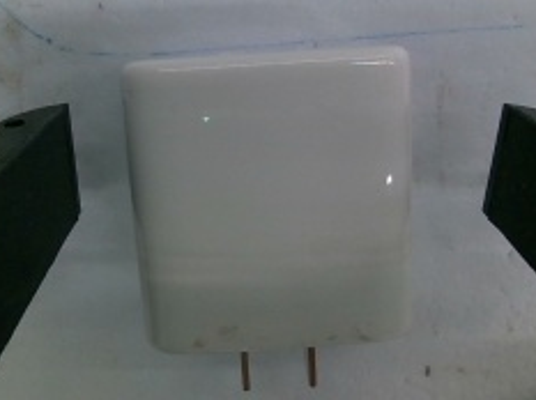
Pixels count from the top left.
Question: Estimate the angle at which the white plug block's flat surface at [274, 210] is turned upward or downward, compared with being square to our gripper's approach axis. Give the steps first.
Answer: Normal (right, down, forward): x=0.07, y=0.27, z=-0.96
Fingers: x=-0.06, y=-0.44, z=0.90
Result: Upward by 10 degrees

